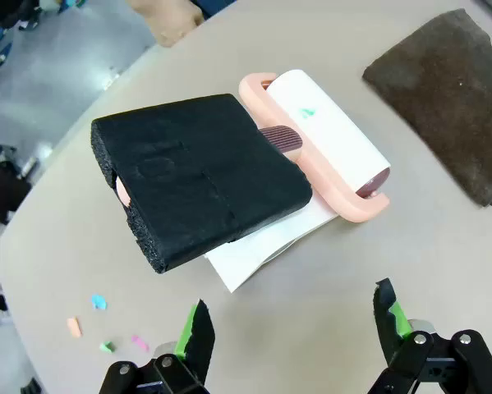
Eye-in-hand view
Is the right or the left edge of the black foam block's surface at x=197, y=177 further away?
right
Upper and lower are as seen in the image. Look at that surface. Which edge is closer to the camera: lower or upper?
lower
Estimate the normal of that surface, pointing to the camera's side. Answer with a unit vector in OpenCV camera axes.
(0.36, -0.54, -0.76)
